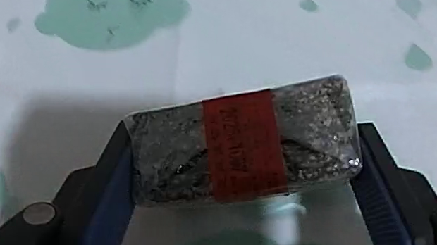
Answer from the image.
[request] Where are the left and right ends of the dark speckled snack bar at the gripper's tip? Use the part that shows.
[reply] (128, 163) and (357, 127)
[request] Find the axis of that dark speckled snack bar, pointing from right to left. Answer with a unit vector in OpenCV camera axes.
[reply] (-0.98, 0.16, 0.15)
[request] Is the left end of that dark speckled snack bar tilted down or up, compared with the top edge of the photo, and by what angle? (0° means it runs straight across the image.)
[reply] down by 9°
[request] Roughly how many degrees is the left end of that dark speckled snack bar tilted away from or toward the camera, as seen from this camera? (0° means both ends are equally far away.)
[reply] away from the camera by 7°
